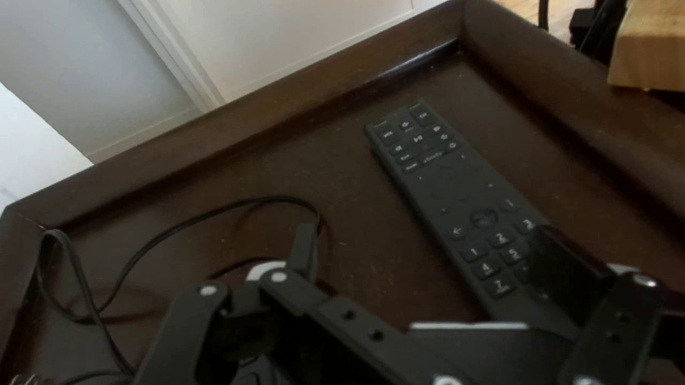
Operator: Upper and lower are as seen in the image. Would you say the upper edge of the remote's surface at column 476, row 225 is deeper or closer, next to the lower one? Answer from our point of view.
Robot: Deeper.
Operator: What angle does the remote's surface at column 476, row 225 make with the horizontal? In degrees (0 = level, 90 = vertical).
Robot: 5 degrees.
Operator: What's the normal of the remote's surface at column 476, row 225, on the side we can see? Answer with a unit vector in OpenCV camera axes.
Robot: (-0.37, -0.57, -0.73)
